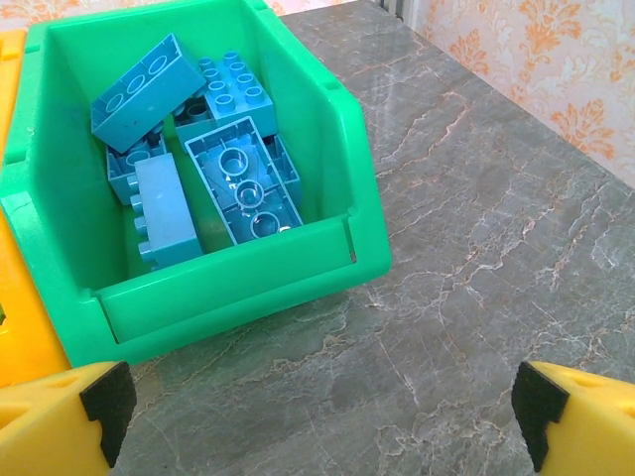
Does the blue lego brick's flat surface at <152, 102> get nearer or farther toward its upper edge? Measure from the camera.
Nearer
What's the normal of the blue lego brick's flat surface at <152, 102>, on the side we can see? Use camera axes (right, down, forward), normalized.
(0.36, 0.65, -0.67)
